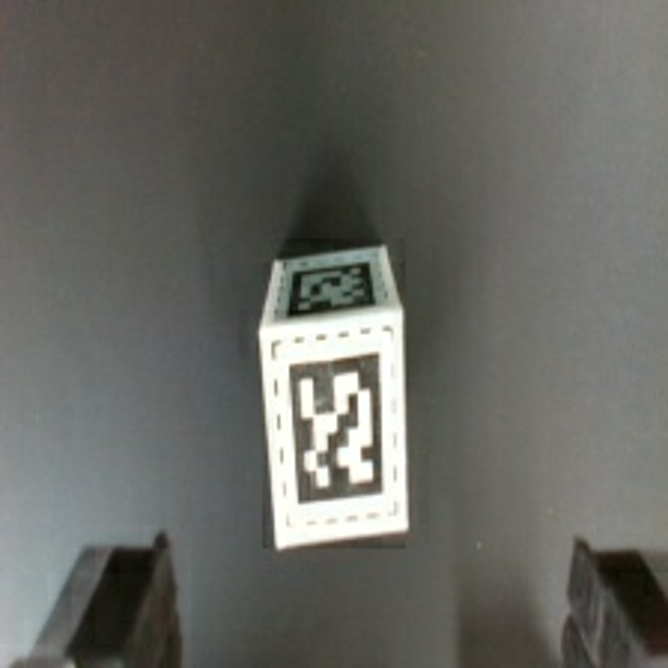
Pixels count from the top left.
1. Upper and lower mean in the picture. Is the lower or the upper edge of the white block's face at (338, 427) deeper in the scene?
Lower.
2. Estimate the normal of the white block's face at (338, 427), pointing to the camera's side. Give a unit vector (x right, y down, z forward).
[0.02, 0.35, -0.94]
